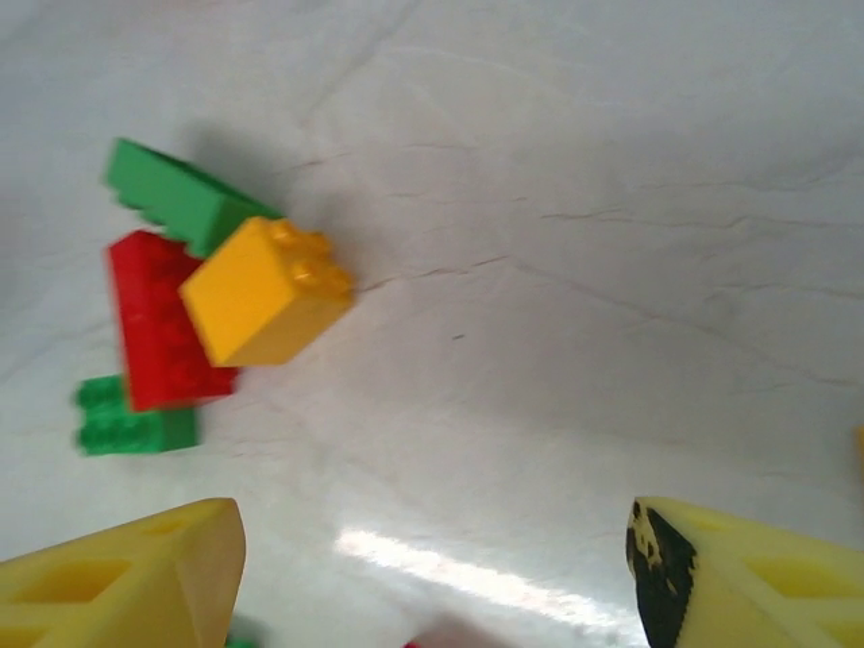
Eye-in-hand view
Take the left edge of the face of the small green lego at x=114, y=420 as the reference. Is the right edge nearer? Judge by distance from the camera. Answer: Yep
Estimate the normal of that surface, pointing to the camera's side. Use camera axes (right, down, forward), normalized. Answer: x=-0.40, y=-0.12, z=-0.91
